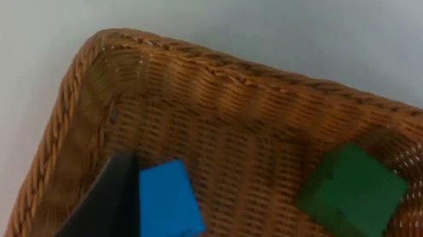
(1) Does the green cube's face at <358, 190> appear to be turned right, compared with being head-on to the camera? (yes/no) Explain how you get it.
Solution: Normal (right, down, forward): x=0.18, y=-0.26, z=-0.95
Result: yes
